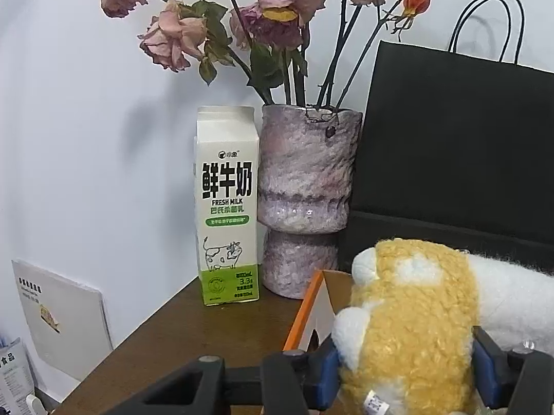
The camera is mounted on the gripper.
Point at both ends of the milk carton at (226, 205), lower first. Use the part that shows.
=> (232, 304) and (229, 107)
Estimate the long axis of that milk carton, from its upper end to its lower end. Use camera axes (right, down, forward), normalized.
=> (-0.01, 0.97, 0.23)
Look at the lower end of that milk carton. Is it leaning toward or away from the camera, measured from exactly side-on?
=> away from the camera
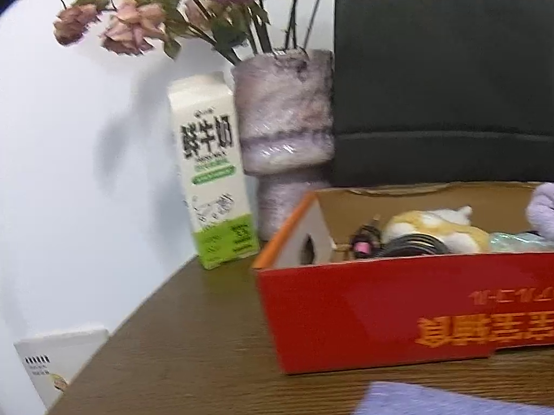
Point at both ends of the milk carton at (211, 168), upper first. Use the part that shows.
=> (199, 74) and (231, 262)
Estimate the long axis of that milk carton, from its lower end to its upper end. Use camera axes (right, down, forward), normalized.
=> (-0.19, -0.97, -0.17)
